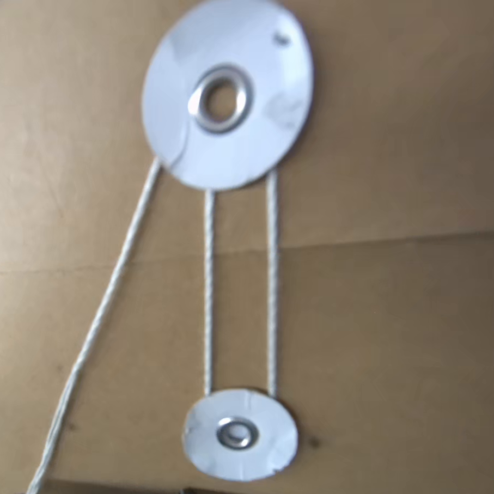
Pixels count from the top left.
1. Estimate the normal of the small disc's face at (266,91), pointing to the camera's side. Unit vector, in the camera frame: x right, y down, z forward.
[-0.14, 0.16, -0.98]
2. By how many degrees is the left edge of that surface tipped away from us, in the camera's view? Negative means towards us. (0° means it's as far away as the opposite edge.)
7
